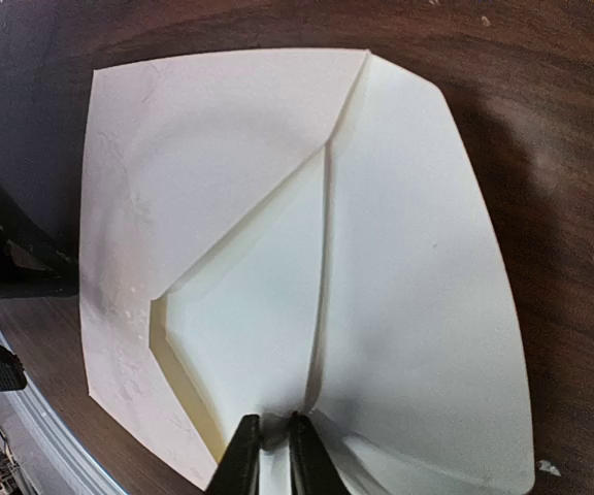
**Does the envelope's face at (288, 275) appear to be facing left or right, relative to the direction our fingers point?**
Left.

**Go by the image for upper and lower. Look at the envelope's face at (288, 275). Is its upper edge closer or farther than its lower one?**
Closer.

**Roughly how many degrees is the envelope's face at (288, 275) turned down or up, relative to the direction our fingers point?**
Up by 15 deg.

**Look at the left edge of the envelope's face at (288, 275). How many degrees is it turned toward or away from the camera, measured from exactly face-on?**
Away from the camera by 26 deg.

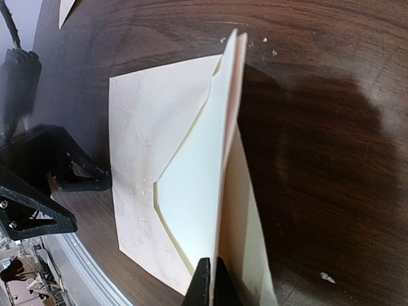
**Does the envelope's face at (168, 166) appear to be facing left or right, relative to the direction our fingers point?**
Left.

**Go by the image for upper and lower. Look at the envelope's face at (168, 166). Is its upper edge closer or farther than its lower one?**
Closer.

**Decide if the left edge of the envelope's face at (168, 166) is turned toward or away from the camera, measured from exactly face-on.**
Away from the camera.

